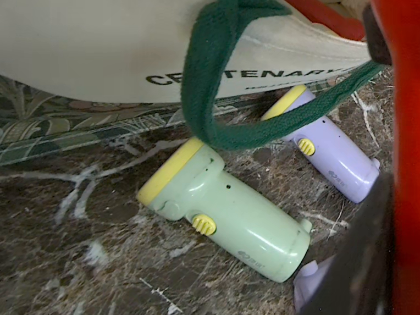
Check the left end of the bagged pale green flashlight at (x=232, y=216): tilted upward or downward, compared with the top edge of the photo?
Up.
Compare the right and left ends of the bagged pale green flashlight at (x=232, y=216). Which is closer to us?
Left.
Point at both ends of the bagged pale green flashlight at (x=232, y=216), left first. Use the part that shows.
(x=160, y=167) and (x=300, y=262)
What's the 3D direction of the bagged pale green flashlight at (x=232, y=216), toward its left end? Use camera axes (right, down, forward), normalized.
(-0.78, -0.62, -0.08)
